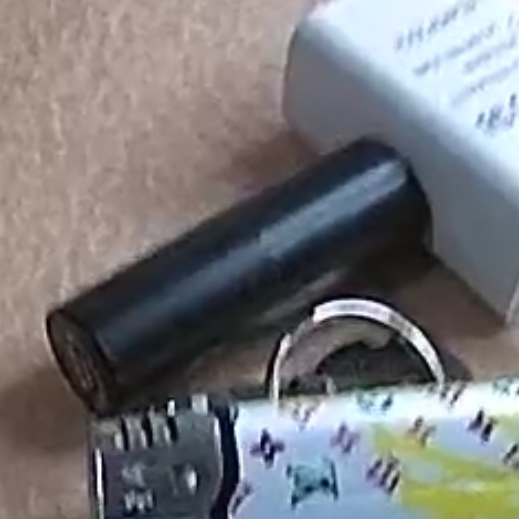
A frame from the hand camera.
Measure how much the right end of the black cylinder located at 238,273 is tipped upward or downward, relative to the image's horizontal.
Upward by 29°.

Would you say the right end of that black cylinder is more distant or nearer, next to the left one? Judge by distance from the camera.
More distant.

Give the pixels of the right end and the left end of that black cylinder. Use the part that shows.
415,176 and 61,373

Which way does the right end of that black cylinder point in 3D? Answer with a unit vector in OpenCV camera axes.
(0.78, -0.44, 0.44)

